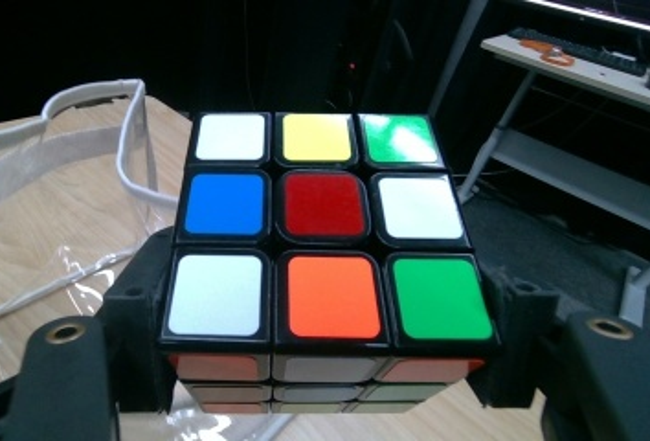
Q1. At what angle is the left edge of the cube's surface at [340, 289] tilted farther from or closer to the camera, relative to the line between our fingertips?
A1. 1° closer

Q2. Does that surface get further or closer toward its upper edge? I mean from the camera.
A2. Further

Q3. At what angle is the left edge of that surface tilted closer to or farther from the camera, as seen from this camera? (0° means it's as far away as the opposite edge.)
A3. 10° closer

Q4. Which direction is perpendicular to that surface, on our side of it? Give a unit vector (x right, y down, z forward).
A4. (0.12, -0.55, -0.83)

